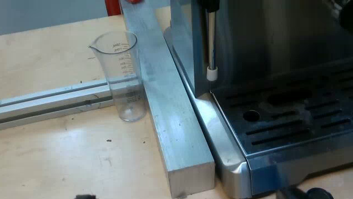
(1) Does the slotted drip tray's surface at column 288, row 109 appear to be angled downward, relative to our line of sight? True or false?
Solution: False.
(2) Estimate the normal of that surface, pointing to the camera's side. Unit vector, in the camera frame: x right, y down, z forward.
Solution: [-0.06, -0.76, -0.65]
